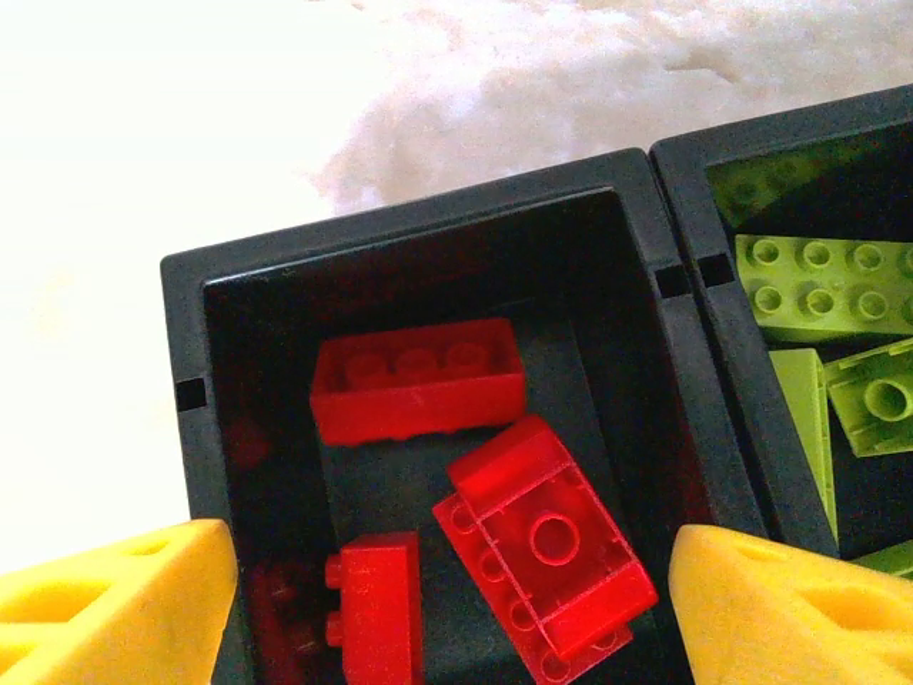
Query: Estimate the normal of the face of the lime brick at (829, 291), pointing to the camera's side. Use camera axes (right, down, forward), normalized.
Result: [-0.03, -0.19, -0.98]
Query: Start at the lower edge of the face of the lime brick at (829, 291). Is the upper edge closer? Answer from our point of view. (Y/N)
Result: N
